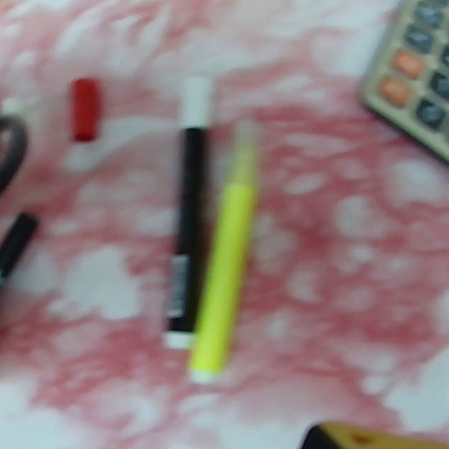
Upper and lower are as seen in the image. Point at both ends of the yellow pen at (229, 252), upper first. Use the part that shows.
(250, 120) and (201, 382)
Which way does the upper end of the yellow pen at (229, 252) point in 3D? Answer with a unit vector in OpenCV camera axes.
[0.17, -0.97, 0.19]
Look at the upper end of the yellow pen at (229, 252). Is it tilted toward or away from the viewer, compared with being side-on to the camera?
Away.
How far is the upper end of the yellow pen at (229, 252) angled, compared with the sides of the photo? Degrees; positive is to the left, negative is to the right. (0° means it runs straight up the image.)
-10
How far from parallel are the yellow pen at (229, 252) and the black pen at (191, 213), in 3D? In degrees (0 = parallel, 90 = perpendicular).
7 degrees.
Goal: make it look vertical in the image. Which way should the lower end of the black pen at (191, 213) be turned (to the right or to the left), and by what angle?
Turn it right by 4 degrees.
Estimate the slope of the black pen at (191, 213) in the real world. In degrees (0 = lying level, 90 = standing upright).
1 degree.
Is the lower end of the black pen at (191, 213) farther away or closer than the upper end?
Closer.
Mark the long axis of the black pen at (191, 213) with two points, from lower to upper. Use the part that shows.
(178, 349) and (197, 76)
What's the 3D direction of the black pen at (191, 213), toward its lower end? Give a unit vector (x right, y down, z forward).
[-0.06, 0.97, -0.22]
